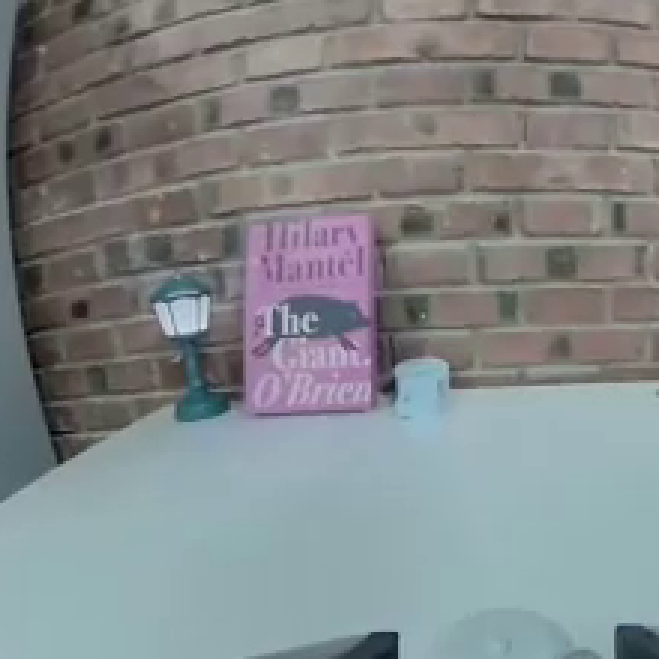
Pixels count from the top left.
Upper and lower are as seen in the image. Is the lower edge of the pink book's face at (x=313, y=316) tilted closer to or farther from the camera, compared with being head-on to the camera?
closer to the camera
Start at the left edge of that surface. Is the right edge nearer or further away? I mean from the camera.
nearer
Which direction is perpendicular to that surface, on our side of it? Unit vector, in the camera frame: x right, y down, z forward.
(-0.29, -0.18, -0.94)
